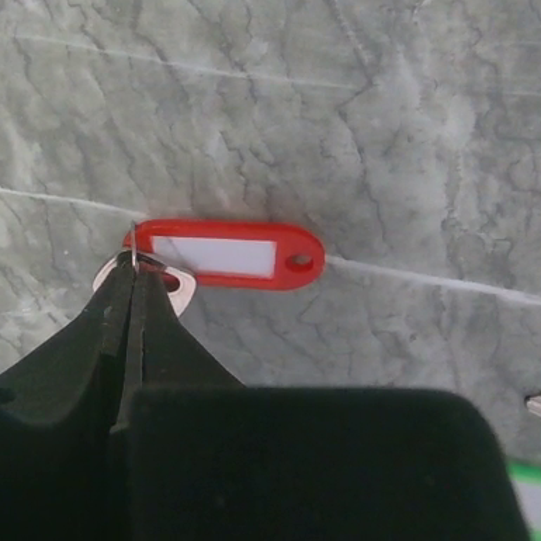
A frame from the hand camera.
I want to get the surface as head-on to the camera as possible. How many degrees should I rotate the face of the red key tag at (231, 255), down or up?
Turn it 31 deg up
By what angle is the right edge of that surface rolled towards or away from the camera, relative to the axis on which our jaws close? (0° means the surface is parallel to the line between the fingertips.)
11 deg towards the camera
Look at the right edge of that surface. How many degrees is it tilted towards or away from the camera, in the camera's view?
6 deg towards the camera
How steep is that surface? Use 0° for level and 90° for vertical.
3 deg
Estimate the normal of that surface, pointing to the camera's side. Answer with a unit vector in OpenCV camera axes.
[-0.04, 0.53, -0.85]
